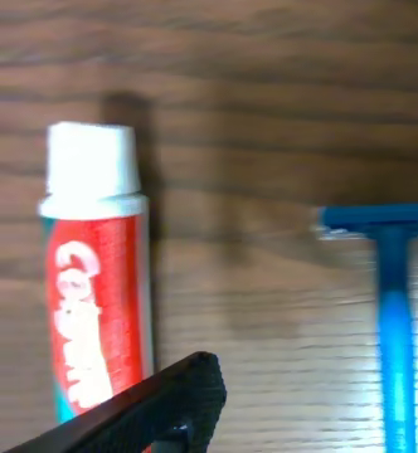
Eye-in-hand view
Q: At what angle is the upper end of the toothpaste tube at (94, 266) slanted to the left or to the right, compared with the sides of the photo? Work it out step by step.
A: Ends: upper (84, 123); lower (106, 410)
Result: 4° left.
